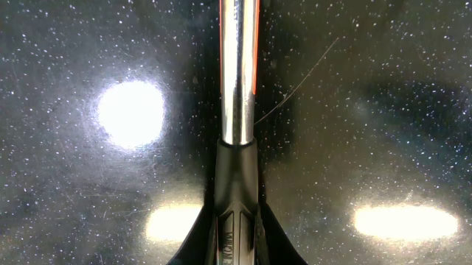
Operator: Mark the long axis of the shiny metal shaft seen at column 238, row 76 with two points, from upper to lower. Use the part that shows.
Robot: column 238, row 0 and column 238, row 144
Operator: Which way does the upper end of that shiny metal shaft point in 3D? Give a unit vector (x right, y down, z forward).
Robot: [-0.01, -0.93, -0.38]
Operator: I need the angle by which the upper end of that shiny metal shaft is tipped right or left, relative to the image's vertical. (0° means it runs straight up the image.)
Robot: 0°.
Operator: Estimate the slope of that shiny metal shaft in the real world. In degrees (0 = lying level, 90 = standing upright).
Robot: 1°.
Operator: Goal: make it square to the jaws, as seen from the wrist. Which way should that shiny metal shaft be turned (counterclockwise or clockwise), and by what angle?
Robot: Turn it clockwise by 2°.
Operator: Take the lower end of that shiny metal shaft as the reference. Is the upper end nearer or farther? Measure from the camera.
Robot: Nearer.
